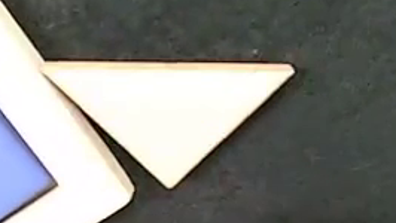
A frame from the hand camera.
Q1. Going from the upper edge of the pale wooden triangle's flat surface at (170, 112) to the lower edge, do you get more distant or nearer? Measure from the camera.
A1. more distant

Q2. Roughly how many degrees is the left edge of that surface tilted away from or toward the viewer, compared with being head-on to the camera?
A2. 0 degrees

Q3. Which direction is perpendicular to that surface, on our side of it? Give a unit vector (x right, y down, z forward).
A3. [0.04, 0.27, -0.96]

